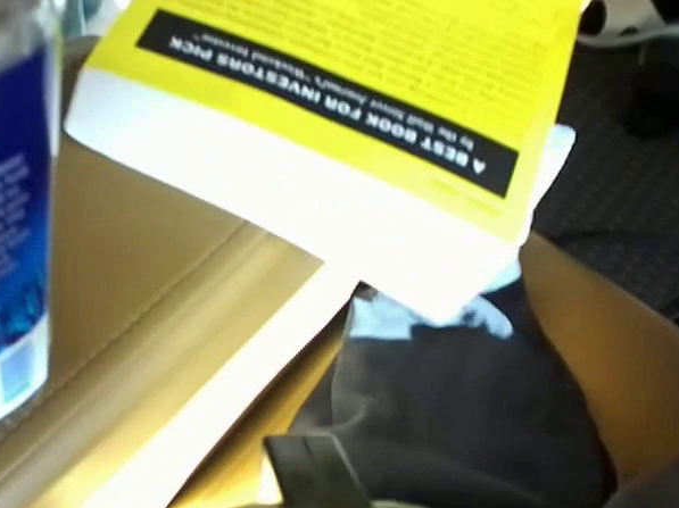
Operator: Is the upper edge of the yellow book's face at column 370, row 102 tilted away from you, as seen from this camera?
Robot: Yes.
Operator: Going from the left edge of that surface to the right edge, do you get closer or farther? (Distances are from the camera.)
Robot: Farther.
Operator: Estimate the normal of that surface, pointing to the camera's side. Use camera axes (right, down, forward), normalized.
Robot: (0.30, -0.57, -0.77)
